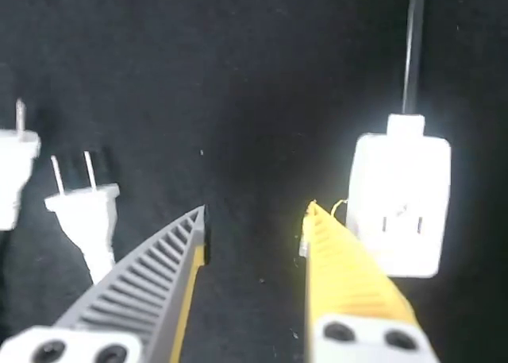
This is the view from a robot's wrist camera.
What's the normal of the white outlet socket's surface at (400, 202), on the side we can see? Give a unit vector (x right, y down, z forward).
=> x=-0.05, y=0.11, z=-0.99
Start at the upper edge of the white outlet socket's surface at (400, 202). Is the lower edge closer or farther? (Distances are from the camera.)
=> farther
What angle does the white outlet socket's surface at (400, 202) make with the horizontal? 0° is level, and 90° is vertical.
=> 4°
